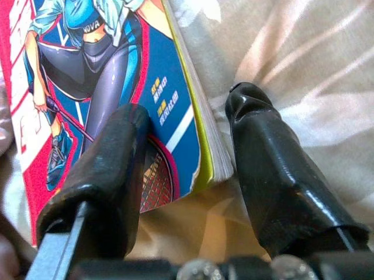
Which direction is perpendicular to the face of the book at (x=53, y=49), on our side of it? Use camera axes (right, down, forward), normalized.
[-0.47, -0.01, -0.88]
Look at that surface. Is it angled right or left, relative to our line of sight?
left
